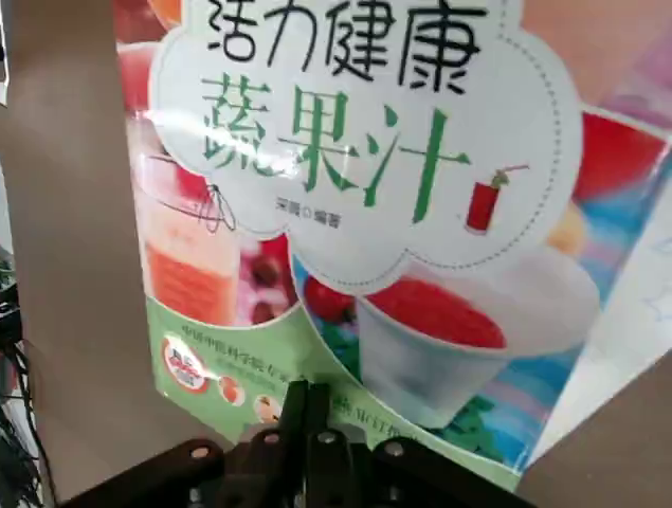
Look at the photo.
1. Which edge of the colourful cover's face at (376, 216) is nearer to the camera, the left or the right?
Right.
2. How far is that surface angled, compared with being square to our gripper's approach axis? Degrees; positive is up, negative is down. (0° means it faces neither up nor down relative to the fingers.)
-13
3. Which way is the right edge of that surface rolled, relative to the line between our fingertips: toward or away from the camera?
Toward.
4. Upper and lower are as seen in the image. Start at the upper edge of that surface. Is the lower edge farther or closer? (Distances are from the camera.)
Farther.
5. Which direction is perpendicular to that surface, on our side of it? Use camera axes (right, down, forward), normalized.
(-0.43, 0.31, -0.85)
